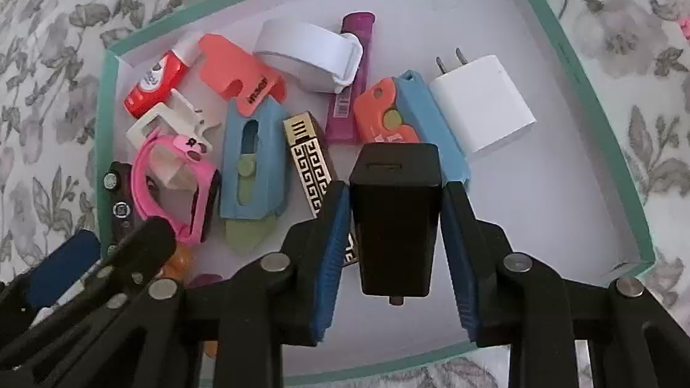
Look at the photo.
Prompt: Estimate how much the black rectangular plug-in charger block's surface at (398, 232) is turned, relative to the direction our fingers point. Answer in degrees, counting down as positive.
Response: 8

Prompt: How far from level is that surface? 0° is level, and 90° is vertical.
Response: 46 deg

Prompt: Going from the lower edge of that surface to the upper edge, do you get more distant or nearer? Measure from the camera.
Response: nearer

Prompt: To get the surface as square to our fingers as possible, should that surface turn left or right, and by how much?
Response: 0 deg

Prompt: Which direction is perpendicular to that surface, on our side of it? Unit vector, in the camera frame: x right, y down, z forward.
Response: x=-0.10, y=0.62, z=-0.78

